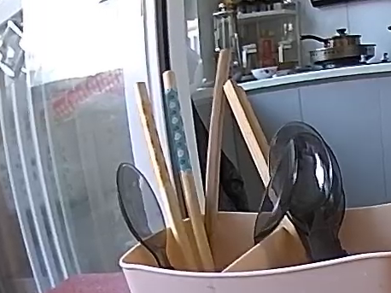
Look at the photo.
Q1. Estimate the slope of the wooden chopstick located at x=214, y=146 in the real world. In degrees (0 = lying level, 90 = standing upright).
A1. 62°

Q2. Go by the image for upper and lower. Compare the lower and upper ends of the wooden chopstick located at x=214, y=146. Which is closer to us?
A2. the lower end

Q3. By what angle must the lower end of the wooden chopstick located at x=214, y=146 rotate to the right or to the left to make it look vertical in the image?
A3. turn it to the right by 4°

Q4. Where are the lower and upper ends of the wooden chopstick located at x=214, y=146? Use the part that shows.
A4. x=210, y=245 and x=225, y=49

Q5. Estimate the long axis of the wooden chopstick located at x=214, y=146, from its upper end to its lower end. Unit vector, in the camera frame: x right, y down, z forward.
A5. (-0.04, 0.95, -0.32)

